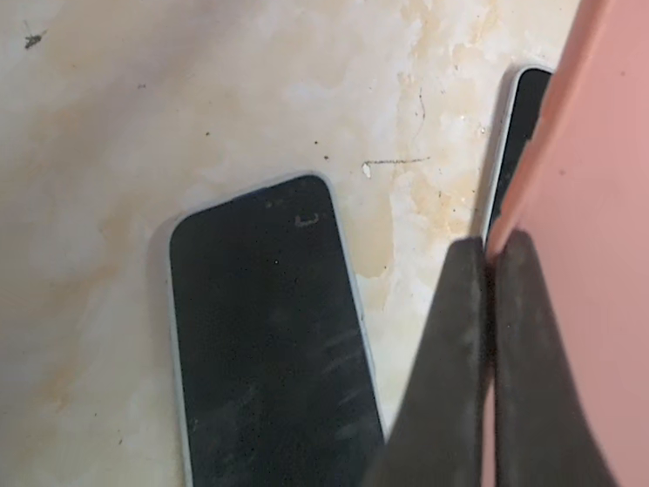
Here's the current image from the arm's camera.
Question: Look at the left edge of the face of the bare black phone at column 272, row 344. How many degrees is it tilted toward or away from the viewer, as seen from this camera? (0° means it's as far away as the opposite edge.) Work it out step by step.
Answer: Normal (right, down, forward): (-0.02, -0.13, -0.99)
Result: 5 degrees away from the viewer

